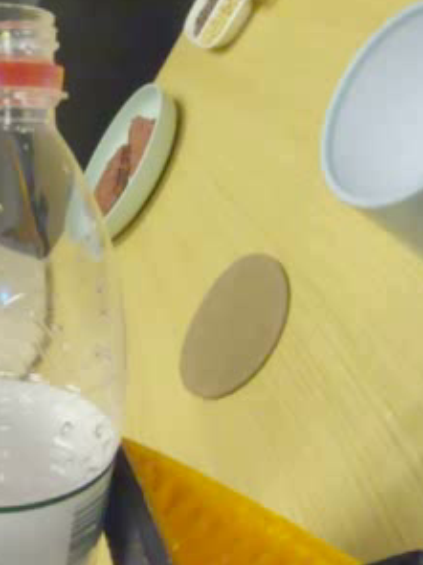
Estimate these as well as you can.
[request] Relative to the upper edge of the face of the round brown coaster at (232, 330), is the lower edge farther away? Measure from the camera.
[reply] No.
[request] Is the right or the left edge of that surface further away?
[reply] The left edge.
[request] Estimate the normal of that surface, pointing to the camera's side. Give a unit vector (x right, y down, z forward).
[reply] [-0.79, -0.40, -0.46]
